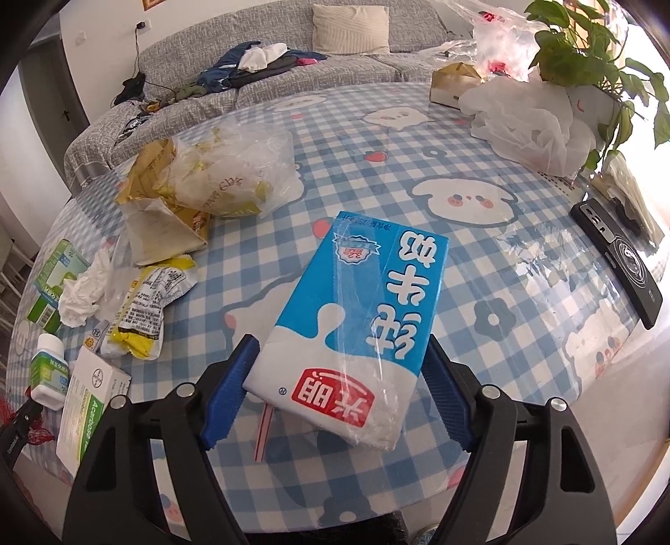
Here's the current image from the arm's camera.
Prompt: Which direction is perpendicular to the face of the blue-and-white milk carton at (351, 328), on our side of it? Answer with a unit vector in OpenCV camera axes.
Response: x=-0.06, y=-0.52, z=-0.85

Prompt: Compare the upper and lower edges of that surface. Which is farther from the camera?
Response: Upper.

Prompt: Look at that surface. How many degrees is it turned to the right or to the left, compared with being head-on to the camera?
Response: 0 degrees.

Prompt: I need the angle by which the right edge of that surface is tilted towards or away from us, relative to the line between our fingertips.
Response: 3 degrees towards.

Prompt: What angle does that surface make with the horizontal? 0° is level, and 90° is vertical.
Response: 3 degrees.

